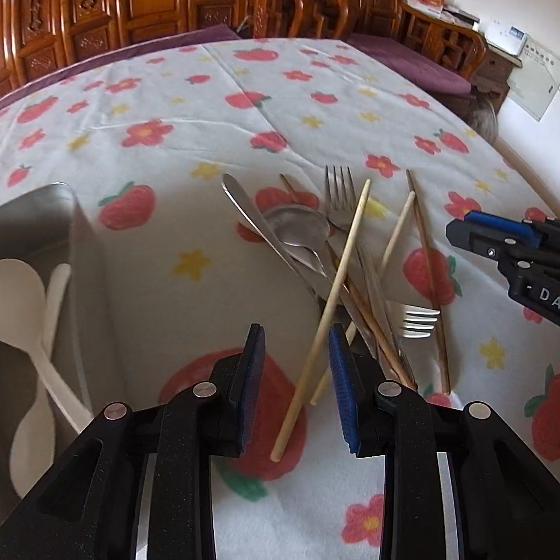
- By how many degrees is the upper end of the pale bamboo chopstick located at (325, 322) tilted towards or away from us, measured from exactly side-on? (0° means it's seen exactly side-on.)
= 21° away
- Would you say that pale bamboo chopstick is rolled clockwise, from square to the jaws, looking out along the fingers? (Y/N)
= Y
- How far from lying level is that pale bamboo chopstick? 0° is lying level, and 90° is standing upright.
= 9°
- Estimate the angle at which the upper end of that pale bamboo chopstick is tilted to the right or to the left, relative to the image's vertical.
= 19° right
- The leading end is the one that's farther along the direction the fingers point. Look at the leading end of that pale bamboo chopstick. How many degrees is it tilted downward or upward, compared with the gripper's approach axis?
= 48° up
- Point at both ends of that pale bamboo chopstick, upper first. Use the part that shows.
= (369, 179) and (273, 461)
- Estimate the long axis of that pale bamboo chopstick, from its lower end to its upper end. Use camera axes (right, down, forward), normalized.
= x=0.36, y=-0.86, z=0.35
